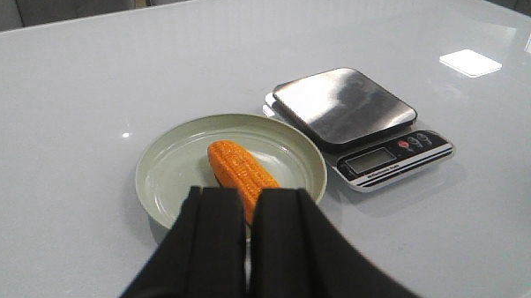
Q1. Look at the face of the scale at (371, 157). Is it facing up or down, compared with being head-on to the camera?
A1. Up.

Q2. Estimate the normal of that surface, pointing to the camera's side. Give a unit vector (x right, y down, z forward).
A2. x=0.07, y=-0.71, z=-0.70

